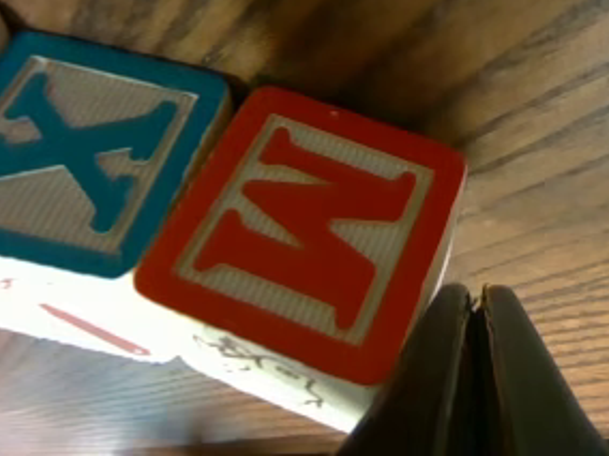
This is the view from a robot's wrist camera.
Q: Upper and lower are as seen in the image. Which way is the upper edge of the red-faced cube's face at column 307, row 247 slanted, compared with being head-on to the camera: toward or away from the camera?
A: Away.
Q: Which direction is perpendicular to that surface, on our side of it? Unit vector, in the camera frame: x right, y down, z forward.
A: [-0.04, -0.37, -0.93]
